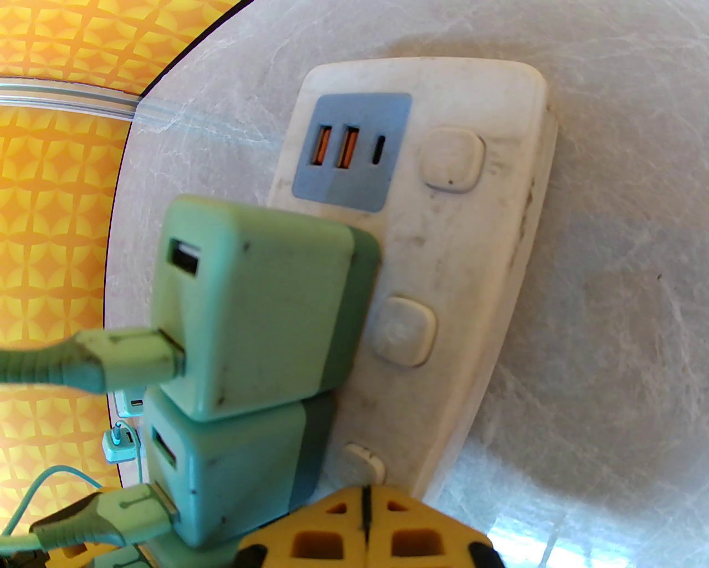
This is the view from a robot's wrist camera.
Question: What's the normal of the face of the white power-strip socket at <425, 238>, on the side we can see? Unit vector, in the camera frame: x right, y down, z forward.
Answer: (-0.58, -0.04, -0.81)

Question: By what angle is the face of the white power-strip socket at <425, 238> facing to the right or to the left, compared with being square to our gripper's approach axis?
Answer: To the left by 38 degrees

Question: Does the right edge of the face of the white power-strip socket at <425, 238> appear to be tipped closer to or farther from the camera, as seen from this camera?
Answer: Closer to the camera

